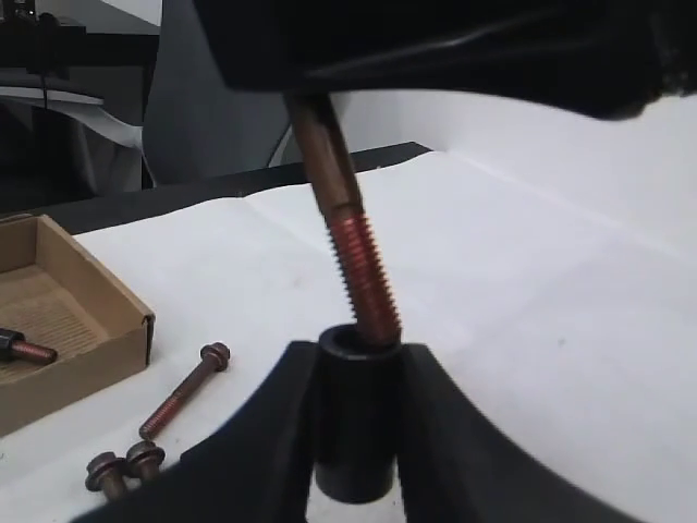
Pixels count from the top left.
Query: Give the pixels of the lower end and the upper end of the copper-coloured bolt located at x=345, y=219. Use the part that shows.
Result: x=385, y=346 and x=306, y=89
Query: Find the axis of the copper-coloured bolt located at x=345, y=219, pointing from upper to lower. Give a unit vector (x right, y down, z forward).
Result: (0.29, 0.95, 0.09)
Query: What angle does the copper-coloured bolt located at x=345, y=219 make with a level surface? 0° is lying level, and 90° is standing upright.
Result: 53°
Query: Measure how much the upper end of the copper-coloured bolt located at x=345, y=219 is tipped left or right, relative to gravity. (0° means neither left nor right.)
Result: left by 30°
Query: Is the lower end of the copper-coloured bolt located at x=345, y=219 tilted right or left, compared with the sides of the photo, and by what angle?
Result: right by 17°
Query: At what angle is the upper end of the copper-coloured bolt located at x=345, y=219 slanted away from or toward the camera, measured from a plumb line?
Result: away by 26°
